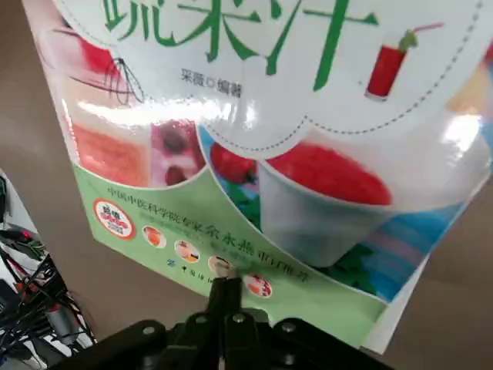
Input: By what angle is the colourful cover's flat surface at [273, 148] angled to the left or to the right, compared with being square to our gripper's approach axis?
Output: 25° left
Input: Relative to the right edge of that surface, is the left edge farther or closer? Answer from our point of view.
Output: Farther
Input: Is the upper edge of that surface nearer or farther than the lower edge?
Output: Nearer
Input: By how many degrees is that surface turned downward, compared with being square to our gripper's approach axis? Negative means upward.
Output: 26
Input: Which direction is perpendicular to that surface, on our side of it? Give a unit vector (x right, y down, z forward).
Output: x=-0.39, y=0.50, z=-0.77
